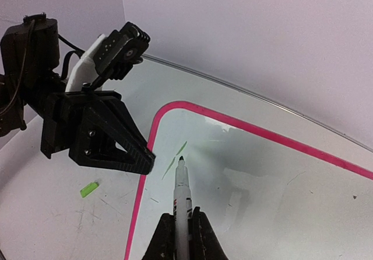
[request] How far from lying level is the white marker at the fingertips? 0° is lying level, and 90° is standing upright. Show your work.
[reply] Ends: upper (180, 156); lower (183, 259)
Axis, lower to upper (right, down, forward): (-0.04, -0.37, 0.93)
Up: (0.01, -0.64, -0.77)
Result: 28 deg
